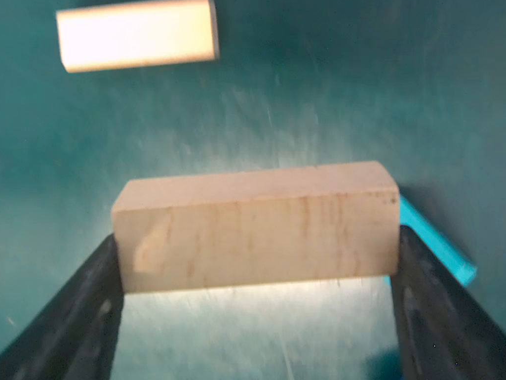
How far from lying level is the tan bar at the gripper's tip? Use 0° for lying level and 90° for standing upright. 8°
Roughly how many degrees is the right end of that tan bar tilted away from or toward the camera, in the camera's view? 3° away from the camera
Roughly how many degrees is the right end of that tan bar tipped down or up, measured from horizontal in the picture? 3° up
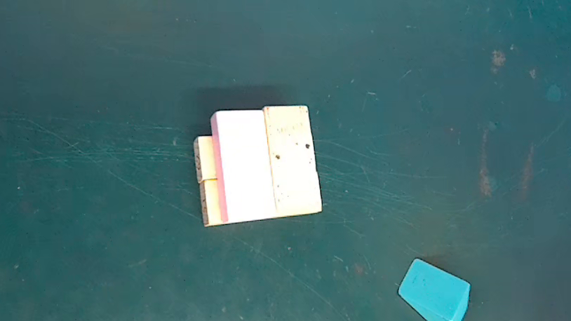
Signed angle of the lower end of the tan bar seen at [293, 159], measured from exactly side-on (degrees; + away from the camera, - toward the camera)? -6
